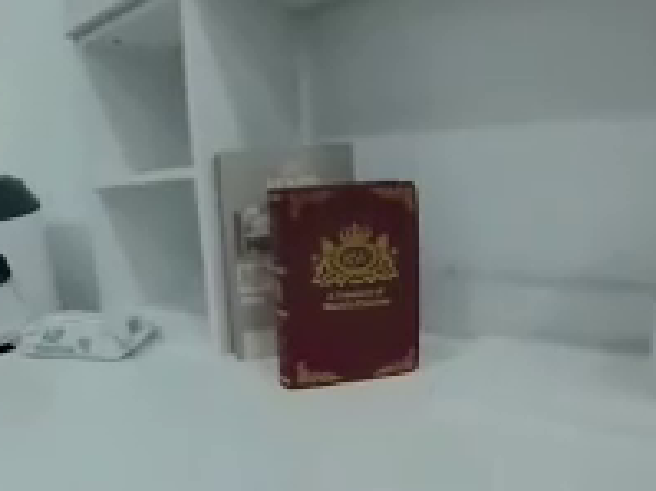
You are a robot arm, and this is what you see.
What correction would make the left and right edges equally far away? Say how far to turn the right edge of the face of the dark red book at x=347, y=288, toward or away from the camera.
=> Turn it toward the camera by 18°
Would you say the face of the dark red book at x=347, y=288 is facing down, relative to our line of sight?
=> Yep
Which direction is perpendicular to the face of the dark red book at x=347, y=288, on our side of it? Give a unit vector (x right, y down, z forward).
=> [0.28, 0.11, -0.96]
